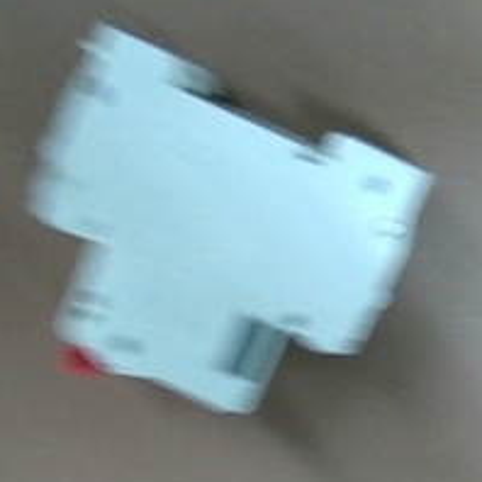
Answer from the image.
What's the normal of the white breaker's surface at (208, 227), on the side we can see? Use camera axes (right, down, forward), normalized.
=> [-0.15, 0.12, -0.98]
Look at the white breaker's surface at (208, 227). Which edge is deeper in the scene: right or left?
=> The left edge.
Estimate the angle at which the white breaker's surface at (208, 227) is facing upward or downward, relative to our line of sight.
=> 6 deg downward.
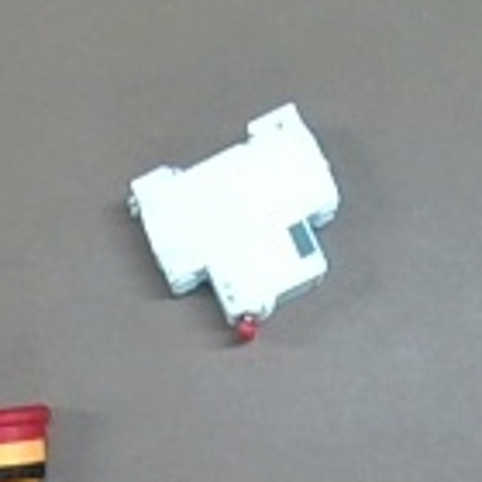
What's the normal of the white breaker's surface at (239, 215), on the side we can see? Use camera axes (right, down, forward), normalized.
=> [0.00, -0.18, -0.98]
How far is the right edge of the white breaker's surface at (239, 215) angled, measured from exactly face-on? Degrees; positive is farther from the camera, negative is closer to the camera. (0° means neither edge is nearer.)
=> 0
